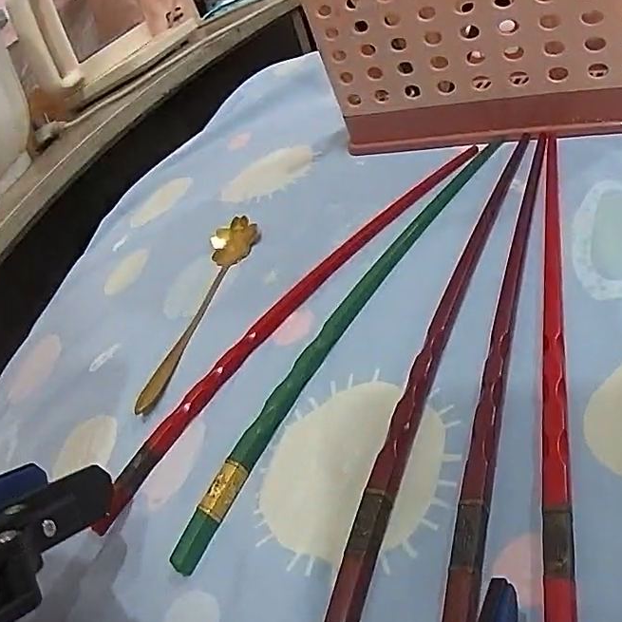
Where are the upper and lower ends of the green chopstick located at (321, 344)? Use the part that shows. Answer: (498, 140) and (177, 571)
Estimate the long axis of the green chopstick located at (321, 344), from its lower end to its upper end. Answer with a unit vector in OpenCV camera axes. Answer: [0.57, -0.69, 0.46]
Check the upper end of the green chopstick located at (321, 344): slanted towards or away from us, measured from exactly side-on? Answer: Away
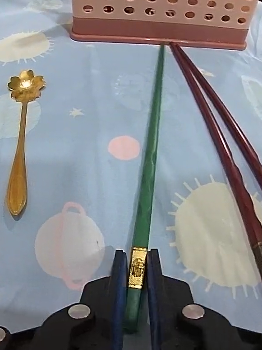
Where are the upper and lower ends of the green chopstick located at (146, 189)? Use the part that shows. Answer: (162, 45) and (128, 332)
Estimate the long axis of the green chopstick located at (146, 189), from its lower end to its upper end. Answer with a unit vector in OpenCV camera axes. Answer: [0.13, -0.80, 0.59]
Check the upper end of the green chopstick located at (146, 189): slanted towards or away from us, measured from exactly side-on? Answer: Away
